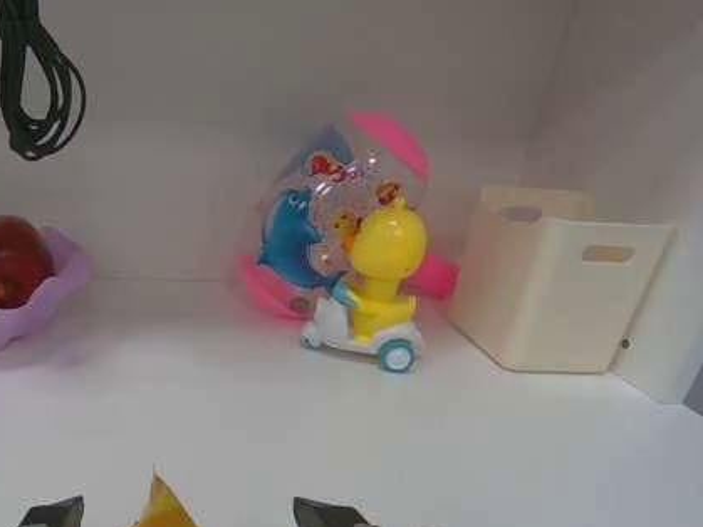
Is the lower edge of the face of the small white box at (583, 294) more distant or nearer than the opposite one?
More distant.
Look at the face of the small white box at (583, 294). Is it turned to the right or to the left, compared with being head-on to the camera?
To the right.
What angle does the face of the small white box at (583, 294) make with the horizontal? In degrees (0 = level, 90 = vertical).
89 degrees.
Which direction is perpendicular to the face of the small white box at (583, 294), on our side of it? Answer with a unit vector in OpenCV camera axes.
[0.31, 0.32, -0.90]
